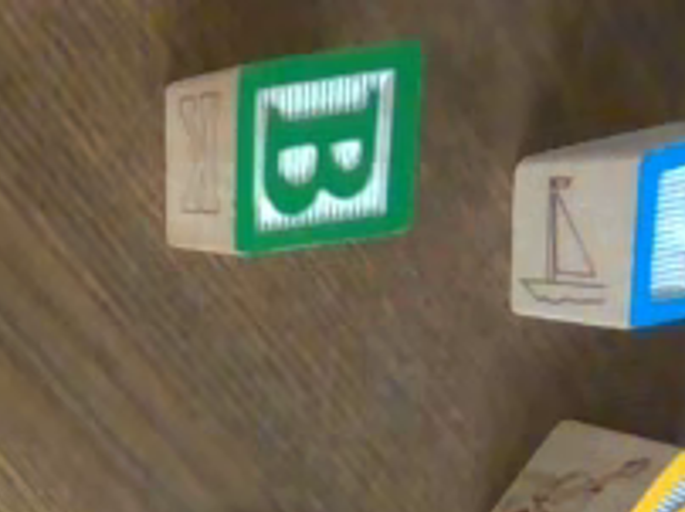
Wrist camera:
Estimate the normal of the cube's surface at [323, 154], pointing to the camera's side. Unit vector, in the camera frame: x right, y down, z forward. (0.46, 0.08, -0.88)
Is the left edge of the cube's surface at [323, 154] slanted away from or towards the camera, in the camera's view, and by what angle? 26° towards.
